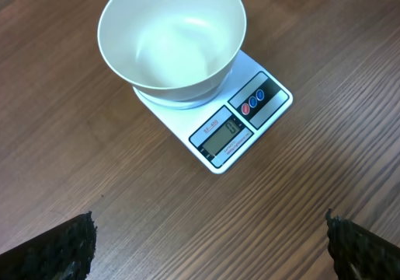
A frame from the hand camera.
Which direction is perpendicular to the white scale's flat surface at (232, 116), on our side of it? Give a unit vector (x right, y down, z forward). (-0.04, -0.24, -0.97)
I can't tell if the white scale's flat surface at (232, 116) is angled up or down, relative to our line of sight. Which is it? up
